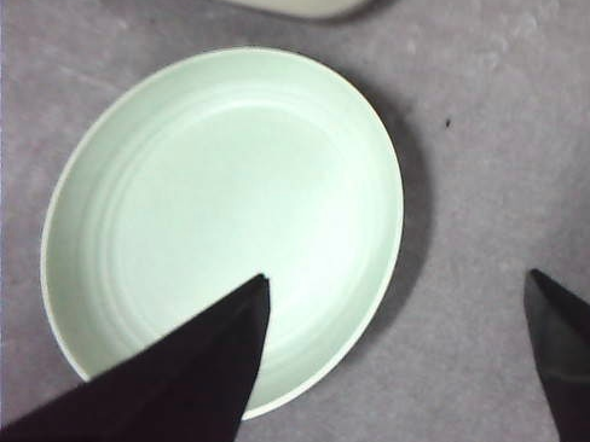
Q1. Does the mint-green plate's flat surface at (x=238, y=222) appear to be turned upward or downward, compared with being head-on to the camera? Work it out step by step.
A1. Normal (right, down, forward): [-0.31, -0.23, -0.92]
Result: up

